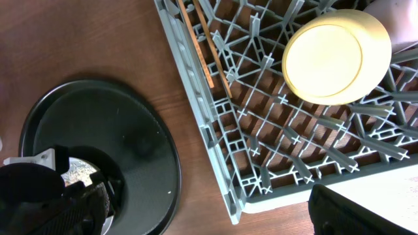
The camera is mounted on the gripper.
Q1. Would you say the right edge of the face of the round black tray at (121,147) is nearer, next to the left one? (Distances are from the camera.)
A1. yes

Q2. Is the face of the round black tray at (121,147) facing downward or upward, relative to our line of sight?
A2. down

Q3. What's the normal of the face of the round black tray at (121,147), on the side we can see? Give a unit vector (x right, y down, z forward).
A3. x=-0.19, y=0.12, z=-0.97

